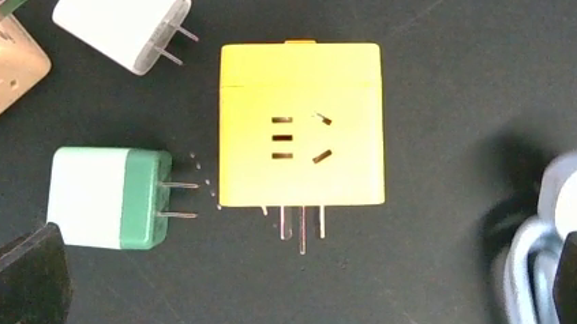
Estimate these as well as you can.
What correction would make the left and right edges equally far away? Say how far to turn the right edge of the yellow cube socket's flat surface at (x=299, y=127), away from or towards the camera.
0°.
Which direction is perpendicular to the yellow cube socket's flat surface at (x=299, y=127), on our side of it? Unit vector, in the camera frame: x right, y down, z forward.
x=-0.02, y=0.03, z=-1.00
